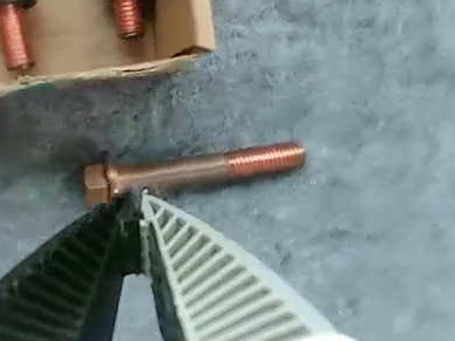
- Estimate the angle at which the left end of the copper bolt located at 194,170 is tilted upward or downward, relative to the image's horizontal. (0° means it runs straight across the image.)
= down by 8°
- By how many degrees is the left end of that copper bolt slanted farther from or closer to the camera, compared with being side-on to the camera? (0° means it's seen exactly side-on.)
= closer by 17°
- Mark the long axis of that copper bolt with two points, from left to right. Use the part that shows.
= 84,186 and 306,155
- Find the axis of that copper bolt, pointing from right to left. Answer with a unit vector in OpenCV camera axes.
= [-0.93, 0.14, -0.34]
